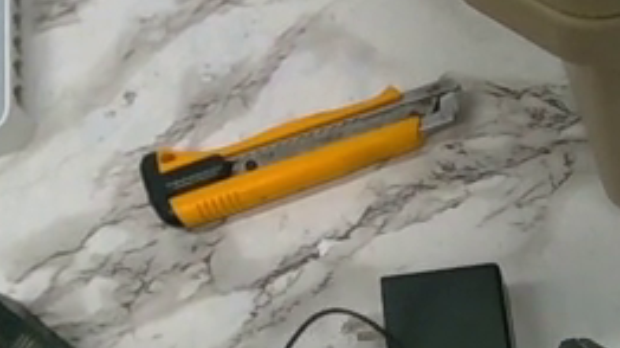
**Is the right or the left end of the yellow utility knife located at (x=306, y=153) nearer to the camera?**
The right end.

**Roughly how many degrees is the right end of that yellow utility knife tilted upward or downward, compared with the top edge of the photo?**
Upward by 19 deg.

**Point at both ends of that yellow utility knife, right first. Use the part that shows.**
(x=463, y=101) and (x=151, y=205)

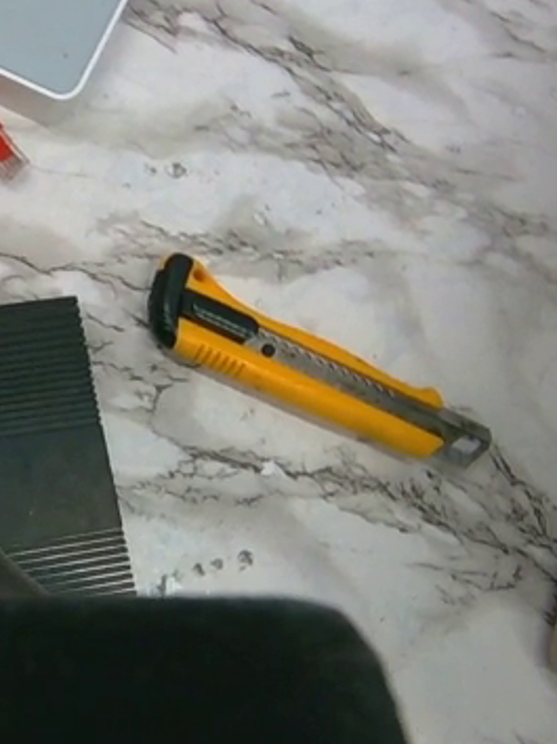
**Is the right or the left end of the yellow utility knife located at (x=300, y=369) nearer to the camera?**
The left end.

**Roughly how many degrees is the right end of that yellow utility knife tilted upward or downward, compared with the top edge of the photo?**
Downward by 25 deg.

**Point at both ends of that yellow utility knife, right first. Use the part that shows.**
(x=482, y=455) and (x=144, y=296)

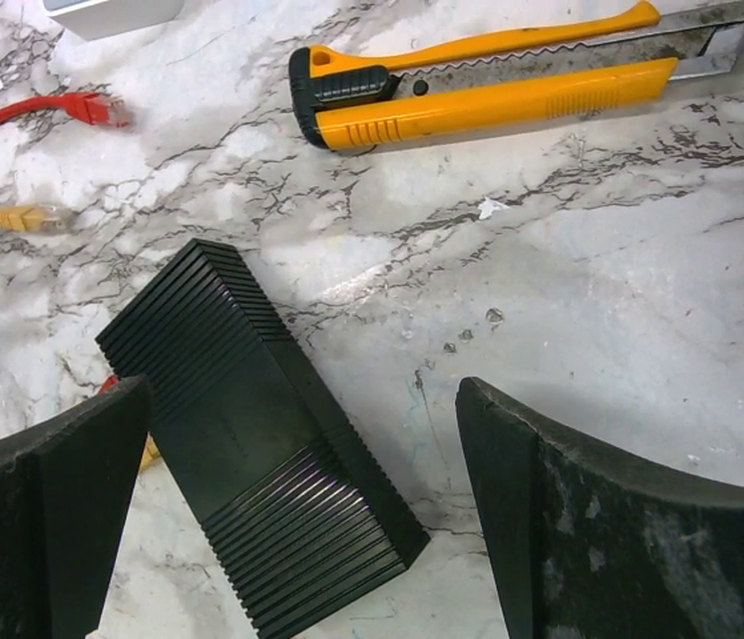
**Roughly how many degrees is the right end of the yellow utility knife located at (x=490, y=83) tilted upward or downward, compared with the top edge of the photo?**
Upward by 10 deg.

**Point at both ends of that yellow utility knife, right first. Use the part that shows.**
(x=743, y=37) and (x=295, y=117)

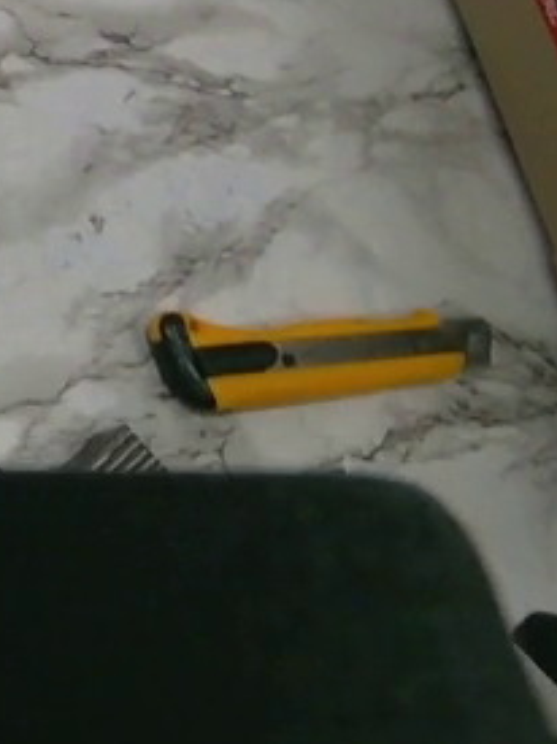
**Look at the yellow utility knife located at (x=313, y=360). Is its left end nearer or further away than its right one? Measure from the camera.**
Nearer.

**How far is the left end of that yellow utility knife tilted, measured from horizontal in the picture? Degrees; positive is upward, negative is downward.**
-5

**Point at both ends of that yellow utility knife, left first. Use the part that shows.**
(x=153, y=374) and (x=493, y=344)

